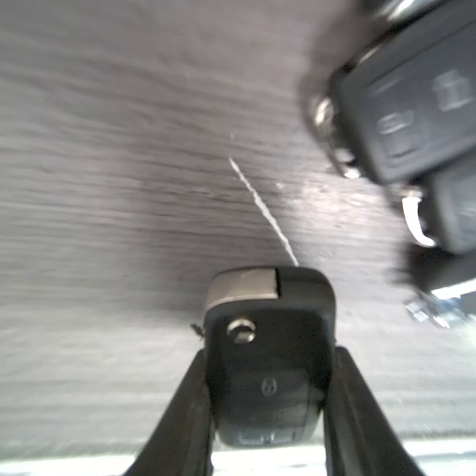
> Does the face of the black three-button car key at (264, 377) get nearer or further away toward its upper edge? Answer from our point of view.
nearer
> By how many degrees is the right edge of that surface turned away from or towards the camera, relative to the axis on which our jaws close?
4 degrees away from the camera
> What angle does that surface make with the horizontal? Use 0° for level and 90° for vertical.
9 degrees
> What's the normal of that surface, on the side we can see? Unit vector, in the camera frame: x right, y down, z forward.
(-0.02, 0.41, -0.91)
